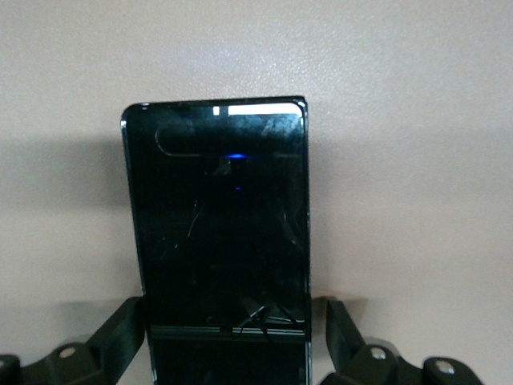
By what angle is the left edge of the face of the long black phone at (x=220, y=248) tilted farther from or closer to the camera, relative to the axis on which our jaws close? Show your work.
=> Normal (right, down, forward): x=-0.04, y=0.22, z=-0.98
Line between the fingertips: x=1.00, y=-0.01, z=0.00
Result: Farther from the camera by 2°
